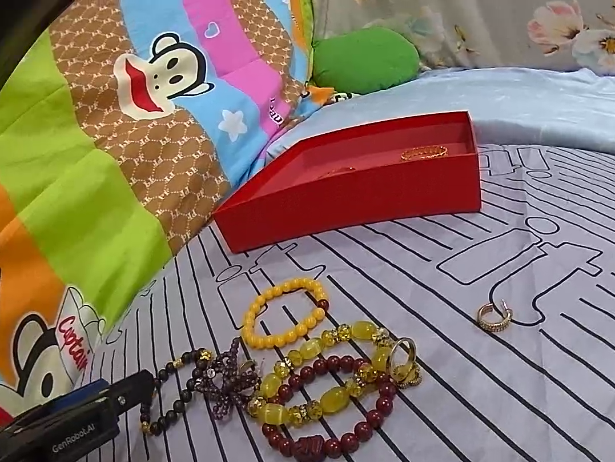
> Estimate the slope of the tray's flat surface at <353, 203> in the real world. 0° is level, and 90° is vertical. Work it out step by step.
Normal (right, down, forward): [-0.29, 0.53, -0.80]
Up: [-0.35, -0.85, -0.39]
Result: 88 deg.
